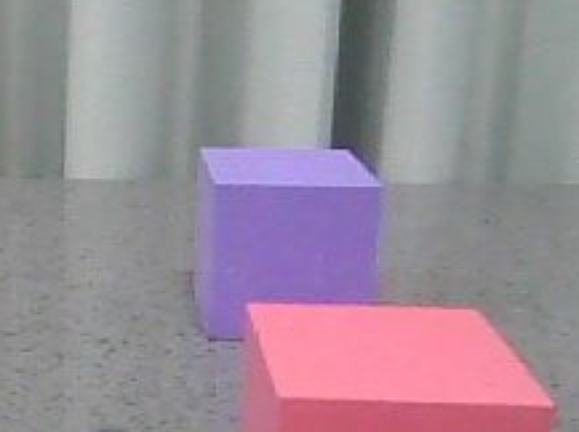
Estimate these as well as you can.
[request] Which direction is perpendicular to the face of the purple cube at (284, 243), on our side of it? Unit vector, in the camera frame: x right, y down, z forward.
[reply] [0.18, 0.31, -0.93]
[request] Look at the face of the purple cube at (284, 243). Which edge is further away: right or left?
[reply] Right.
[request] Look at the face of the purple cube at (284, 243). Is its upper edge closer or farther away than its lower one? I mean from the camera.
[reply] Closer.
